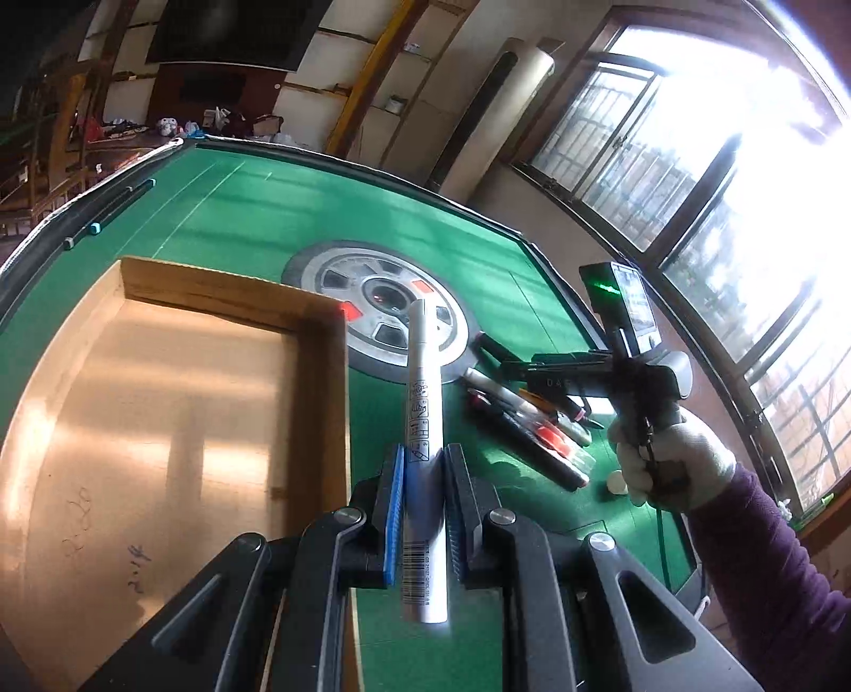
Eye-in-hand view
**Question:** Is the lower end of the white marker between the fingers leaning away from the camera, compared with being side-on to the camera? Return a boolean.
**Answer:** False

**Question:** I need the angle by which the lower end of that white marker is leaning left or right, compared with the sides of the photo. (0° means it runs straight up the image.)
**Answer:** 0 degrees.

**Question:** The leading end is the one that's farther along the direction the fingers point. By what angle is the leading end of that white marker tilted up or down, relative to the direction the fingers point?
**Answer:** Up by 44 degrees.

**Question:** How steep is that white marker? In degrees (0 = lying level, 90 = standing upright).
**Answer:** 13 degrees.

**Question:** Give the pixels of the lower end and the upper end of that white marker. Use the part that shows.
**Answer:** 423,622 and 425,298

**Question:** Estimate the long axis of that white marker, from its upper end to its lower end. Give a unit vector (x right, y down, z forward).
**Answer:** (0.00, 0.82, -0.57)

